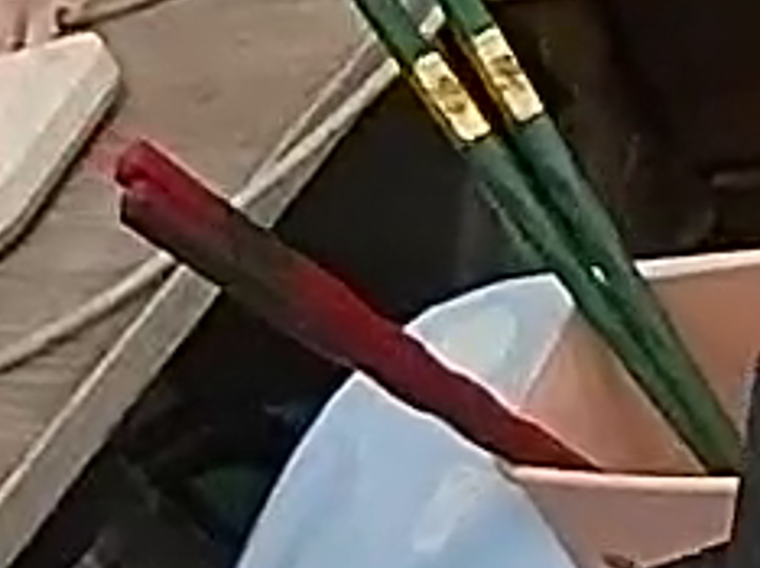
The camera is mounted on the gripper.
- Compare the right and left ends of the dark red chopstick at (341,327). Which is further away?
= right
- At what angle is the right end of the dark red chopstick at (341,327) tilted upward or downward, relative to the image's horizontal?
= 34° down
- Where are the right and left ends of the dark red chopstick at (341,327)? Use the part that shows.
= (581,480) and (107,165)
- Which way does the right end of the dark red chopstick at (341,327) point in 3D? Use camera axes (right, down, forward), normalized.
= (0.71, 0.48, 0.52)
